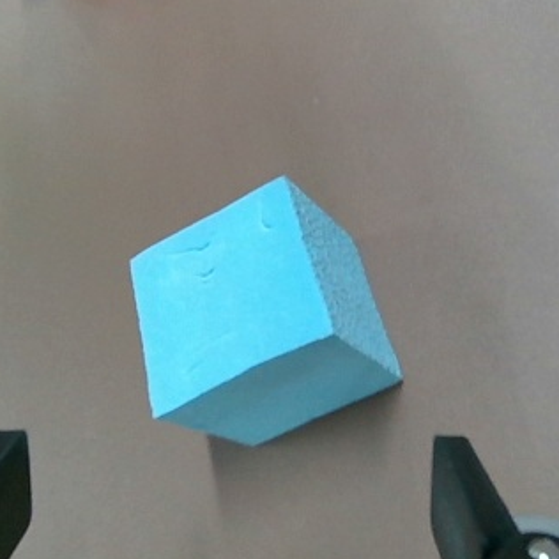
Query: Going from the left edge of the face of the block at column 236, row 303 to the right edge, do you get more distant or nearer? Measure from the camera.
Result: Nearer.
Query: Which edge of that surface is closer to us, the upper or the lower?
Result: The lower edge.
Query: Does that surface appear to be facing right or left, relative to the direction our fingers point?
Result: Left.
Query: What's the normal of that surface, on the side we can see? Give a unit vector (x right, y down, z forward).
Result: [-0.45, -0.32, -0.83]
